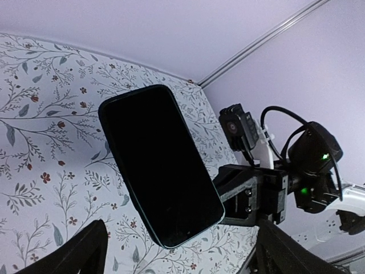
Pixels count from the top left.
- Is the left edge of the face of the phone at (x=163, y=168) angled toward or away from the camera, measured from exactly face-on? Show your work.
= Normal (right, down, forward): [0.37, -0.17, -0.91]
Result: Toward
